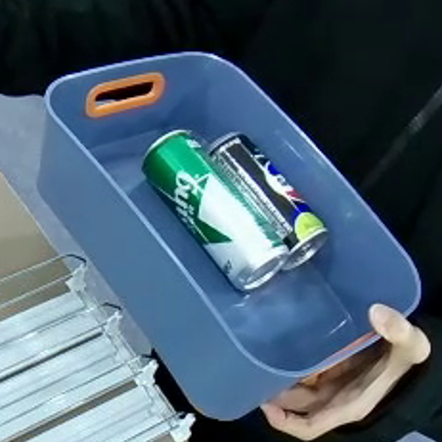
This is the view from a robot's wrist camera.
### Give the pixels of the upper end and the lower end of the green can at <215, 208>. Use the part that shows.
<158, 139> and <269, 279>

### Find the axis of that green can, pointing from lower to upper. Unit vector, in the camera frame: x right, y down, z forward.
[-0.59, -0.75, 0.31]

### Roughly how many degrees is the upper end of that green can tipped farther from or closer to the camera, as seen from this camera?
19° farther

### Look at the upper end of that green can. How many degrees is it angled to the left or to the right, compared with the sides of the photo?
39° left

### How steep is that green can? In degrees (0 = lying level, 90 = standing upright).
5°

